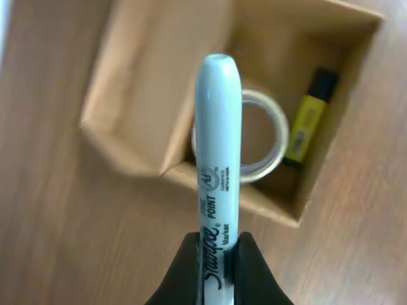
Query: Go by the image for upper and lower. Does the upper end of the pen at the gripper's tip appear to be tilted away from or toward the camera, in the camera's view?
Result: toward
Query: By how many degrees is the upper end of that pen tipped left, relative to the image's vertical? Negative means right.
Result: 0
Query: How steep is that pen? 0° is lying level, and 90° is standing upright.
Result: 10°
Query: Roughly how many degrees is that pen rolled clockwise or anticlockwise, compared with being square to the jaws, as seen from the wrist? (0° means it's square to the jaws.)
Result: 0°
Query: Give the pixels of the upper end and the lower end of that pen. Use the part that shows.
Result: (217,54) and (217,304)
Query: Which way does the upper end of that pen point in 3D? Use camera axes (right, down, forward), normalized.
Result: [-0.02, -0.96, -0.30]
